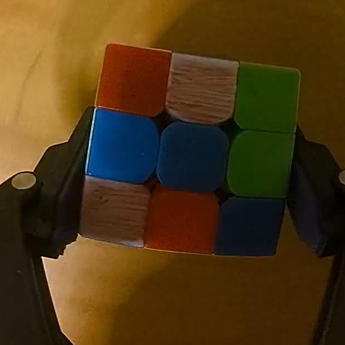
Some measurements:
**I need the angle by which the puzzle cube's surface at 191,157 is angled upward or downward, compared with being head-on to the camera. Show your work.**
Normal (right, down, forward): [0.05, 0.14, -0.99]
Result: down by 5 degrees

